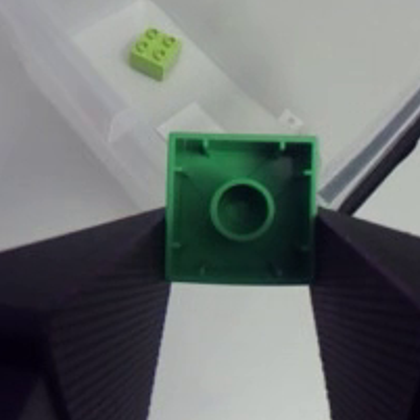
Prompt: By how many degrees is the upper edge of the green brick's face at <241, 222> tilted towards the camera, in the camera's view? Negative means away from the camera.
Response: -1

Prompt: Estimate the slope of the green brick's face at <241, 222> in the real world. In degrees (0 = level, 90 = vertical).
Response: 20°

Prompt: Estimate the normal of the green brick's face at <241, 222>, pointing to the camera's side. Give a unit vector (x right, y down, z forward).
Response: [-0.04, -0.05, -1.00]

